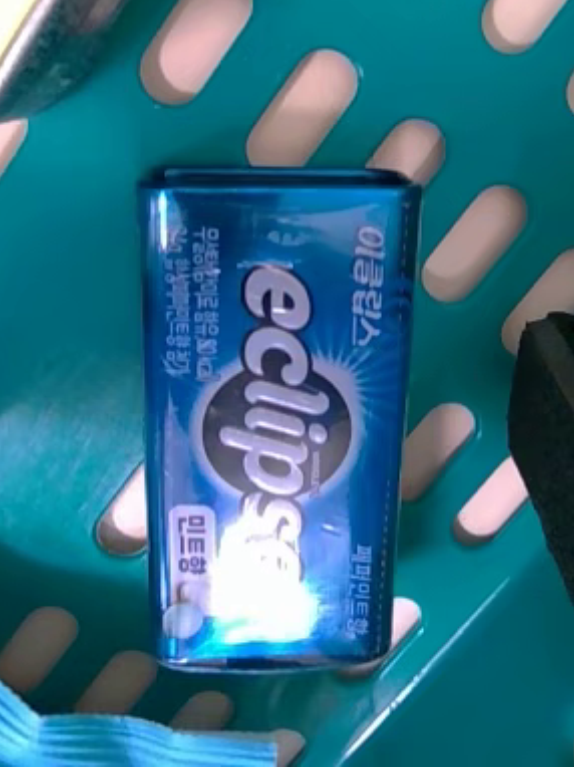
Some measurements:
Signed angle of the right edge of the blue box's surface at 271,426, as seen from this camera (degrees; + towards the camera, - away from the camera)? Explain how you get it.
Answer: Normal (right, down, forward): x=0.05, y=0.38, z=-0.92
Result: -2
